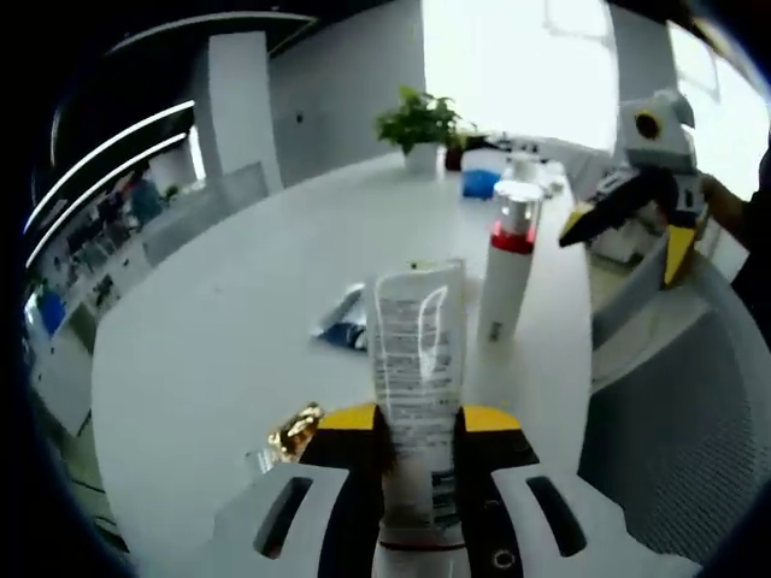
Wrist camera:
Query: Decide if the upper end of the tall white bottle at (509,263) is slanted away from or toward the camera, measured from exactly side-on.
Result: Toward.
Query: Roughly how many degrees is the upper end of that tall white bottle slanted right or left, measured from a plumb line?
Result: 1 deg right.
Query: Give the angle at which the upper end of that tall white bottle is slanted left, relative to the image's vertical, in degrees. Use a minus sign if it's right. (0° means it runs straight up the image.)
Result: -11
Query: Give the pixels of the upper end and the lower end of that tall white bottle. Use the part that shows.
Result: (521,181) and (490,343)
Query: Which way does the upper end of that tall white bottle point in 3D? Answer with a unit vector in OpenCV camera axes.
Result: (-0.08, -0.82, -0.56)
